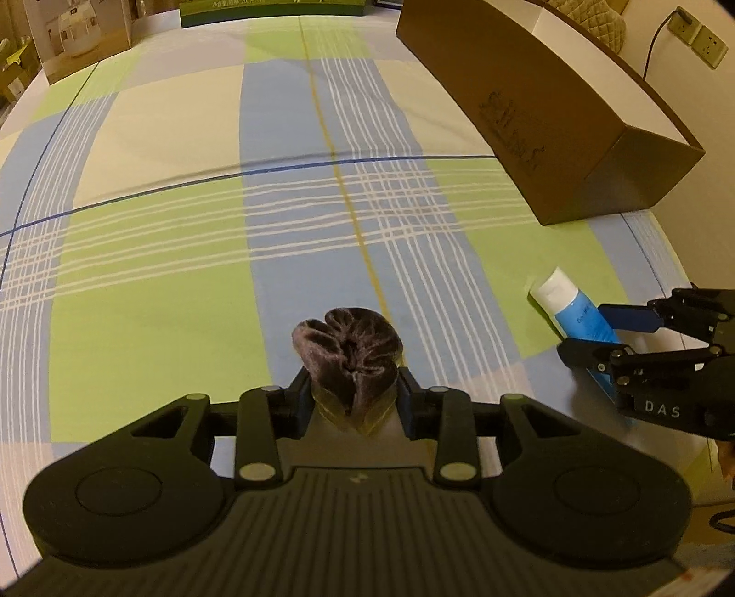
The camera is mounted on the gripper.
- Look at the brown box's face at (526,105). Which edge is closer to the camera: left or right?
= right
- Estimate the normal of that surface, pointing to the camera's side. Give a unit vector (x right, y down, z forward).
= x=-0.94, y=0.23, z=-0.25
